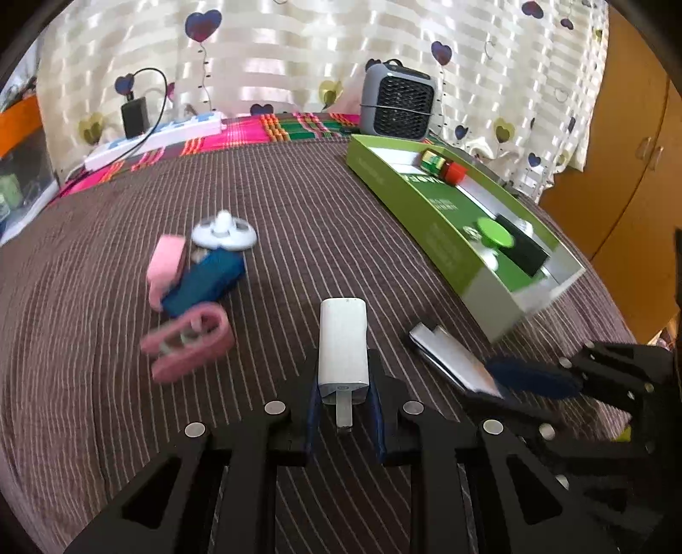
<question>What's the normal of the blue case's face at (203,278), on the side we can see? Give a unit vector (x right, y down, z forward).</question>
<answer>[0.20, -0.64, -0.75]</answer>
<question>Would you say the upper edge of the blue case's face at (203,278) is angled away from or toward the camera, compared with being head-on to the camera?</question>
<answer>Away from the camera</answer>
